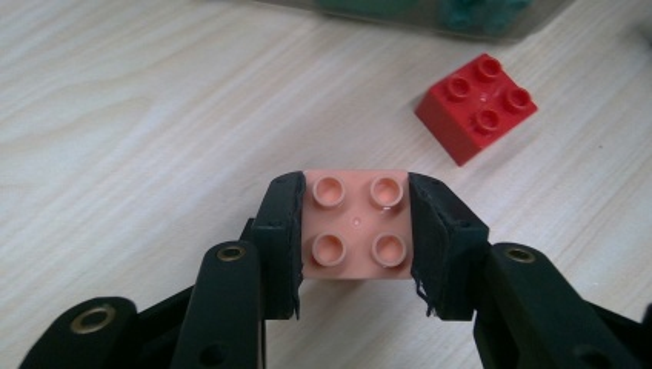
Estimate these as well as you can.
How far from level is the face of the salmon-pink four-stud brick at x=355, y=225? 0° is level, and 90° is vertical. 4°.
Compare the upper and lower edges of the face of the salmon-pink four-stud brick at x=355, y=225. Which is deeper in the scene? The upper edge.
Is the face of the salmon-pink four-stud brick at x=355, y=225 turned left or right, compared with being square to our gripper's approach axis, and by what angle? 1° left.
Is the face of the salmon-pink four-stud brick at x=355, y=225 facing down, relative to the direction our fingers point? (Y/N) N
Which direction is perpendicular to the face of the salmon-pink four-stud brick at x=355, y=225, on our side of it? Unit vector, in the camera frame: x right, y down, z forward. [-0.01, -0.27, -0.96]
